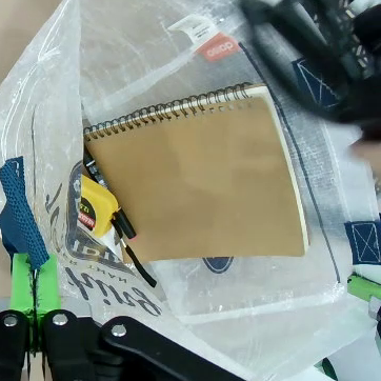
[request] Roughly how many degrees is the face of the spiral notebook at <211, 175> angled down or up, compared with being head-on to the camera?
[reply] 32° down
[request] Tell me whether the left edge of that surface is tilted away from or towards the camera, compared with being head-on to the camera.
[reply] Away
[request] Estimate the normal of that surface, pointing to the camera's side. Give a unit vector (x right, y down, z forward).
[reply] [-0.40, 0.52, -0.75]
